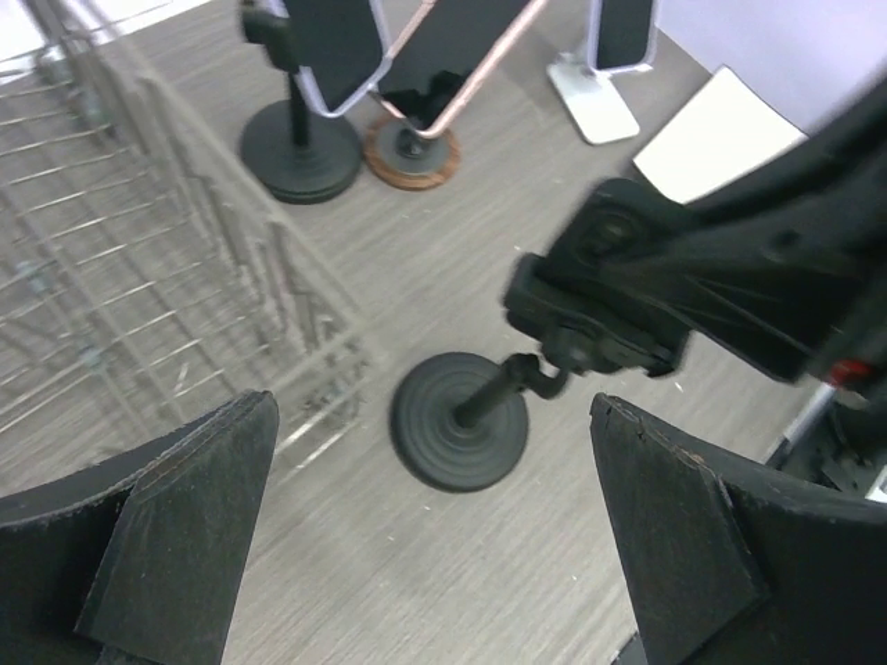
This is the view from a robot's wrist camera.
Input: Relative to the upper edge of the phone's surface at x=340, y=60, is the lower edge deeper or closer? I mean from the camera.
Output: Deeper.
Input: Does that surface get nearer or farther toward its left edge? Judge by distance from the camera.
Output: Nearer.
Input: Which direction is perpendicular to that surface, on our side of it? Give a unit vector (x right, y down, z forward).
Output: x=0.80, y=0.44, z=-0.42
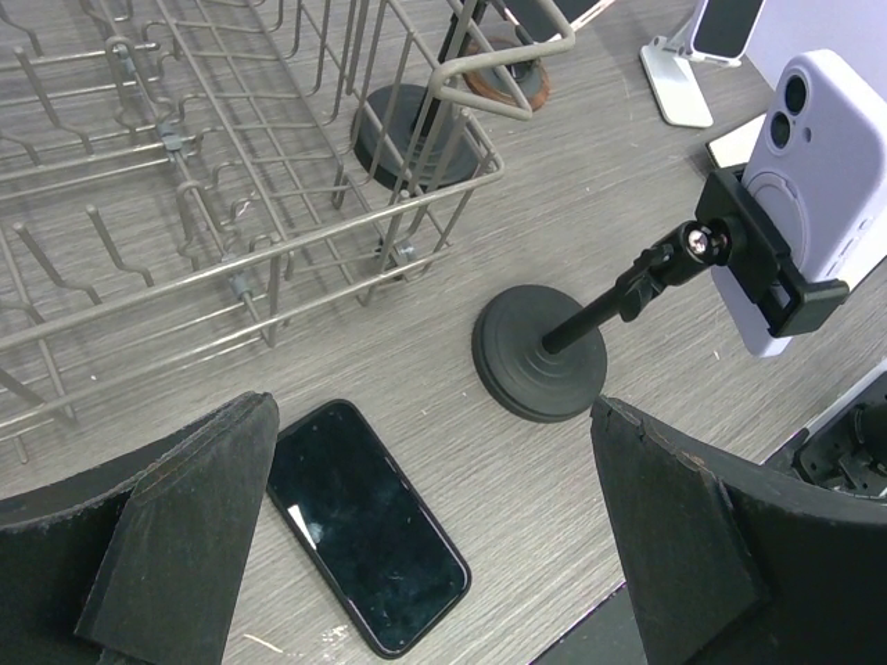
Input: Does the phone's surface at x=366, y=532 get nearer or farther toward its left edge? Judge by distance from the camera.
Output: Nearer.
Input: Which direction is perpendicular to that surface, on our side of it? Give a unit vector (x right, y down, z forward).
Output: x=0.32, y=-0.37, z=-0.87
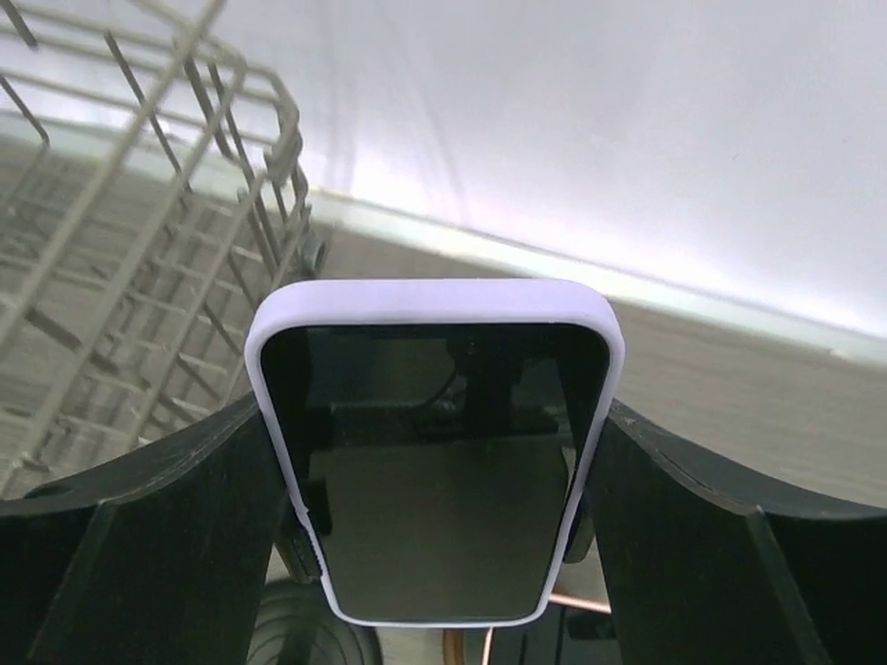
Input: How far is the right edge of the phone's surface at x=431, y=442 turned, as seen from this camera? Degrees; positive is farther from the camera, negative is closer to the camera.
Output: -1
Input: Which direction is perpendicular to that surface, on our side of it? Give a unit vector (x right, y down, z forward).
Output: x=0.01, y=0.60, z=-0.80
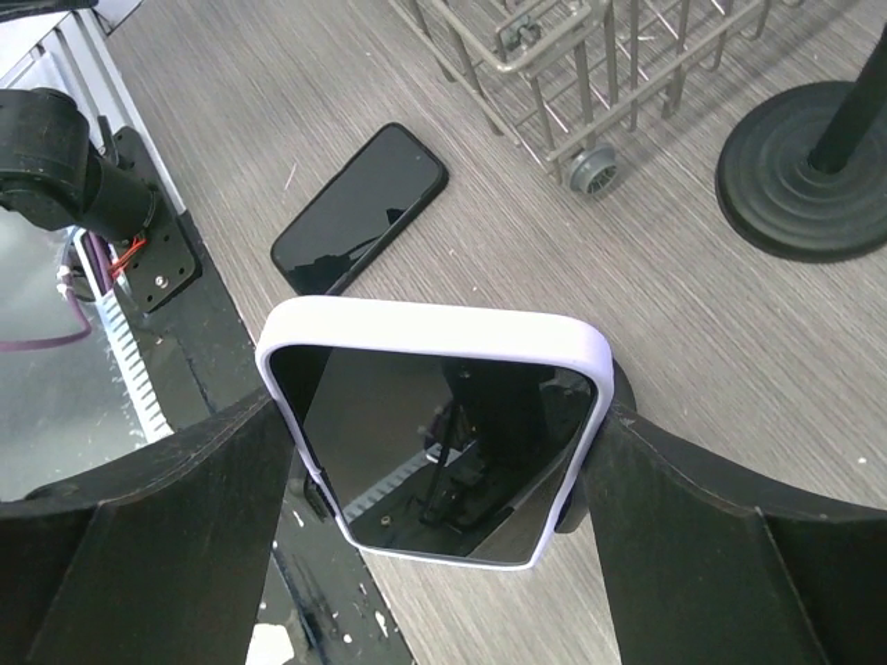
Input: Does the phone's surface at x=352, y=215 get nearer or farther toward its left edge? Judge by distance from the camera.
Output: Farther.
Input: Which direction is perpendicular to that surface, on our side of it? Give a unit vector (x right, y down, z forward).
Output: x=-0.33, y=-0.19, z=-0.92
